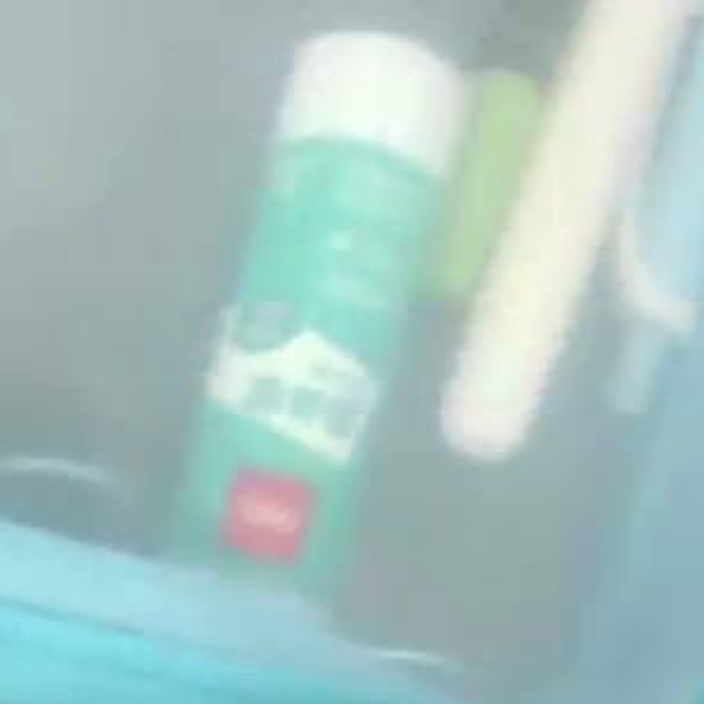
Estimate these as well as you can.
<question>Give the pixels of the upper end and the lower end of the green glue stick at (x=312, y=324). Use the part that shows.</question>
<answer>(x=399, y=36) and (x=237, y=576)</answer>
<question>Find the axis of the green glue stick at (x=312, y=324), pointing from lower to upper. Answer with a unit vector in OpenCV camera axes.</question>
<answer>x=0.29, y=-0.96, z=-0.05</answer>
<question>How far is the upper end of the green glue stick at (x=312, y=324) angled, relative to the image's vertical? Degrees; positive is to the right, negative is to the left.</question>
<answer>17</answer>
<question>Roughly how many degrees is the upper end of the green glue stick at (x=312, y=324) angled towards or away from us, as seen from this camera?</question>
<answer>towards by 2°</answer>
